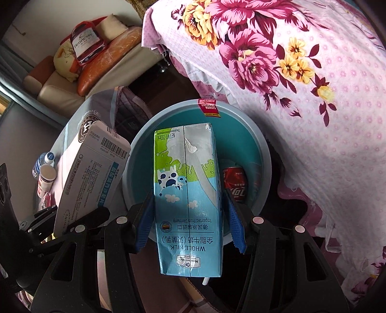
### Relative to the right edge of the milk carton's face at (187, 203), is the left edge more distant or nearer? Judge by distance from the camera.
more distant

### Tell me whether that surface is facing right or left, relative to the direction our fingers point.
left

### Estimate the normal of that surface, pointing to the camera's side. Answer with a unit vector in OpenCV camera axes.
(-0.21, -0.26, -0.94)

